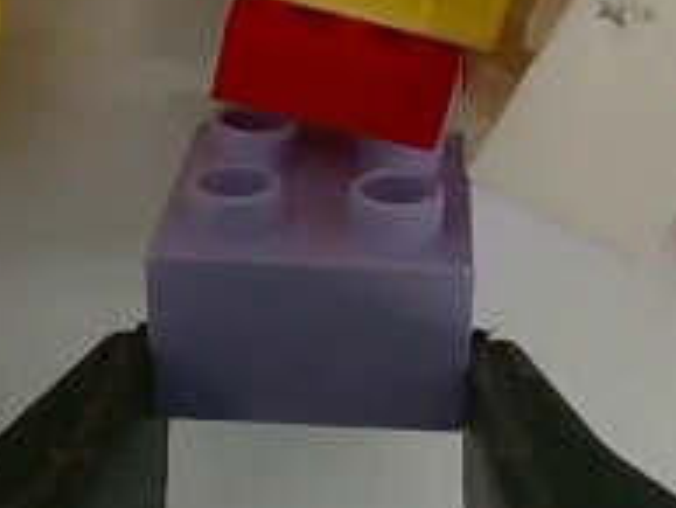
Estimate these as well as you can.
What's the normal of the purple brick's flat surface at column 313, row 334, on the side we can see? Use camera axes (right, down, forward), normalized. [-0.05, 0.49, -0.87]
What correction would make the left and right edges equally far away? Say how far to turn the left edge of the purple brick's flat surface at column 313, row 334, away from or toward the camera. turn it 4 degrees toward the camera
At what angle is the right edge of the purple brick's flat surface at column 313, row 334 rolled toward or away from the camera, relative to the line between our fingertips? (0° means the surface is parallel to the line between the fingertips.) 2 degrees toward
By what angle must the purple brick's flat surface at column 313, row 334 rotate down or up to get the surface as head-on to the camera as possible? turn it 32 degrees up
